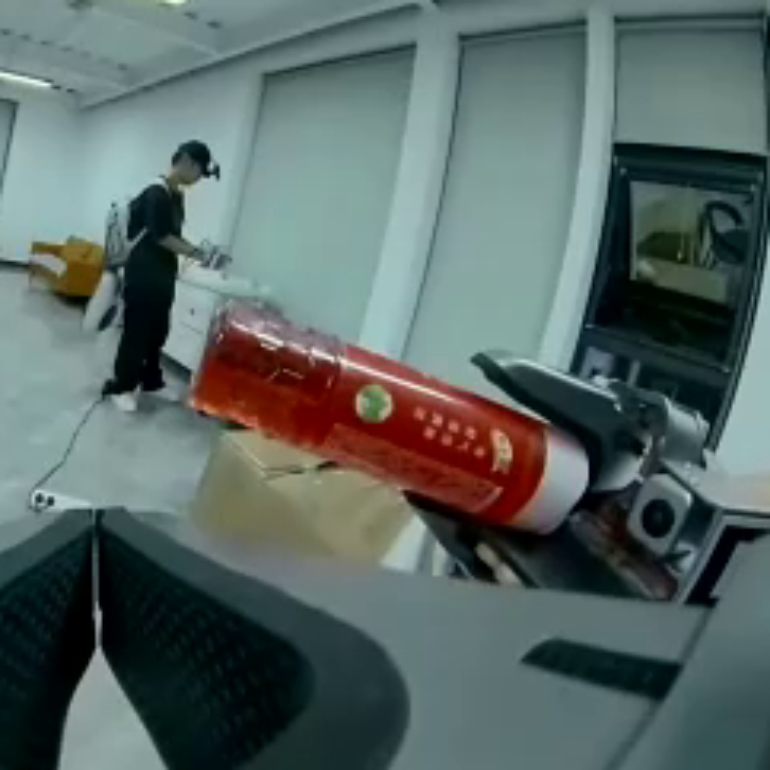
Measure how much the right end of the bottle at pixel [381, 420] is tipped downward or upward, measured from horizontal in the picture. 23 deg downward
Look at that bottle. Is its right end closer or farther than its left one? Farther
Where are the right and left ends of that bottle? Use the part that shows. [580, 502] and [203, 345]
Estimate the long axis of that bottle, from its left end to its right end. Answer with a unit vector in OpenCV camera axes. x=0.84, y=0.36, z=0.41
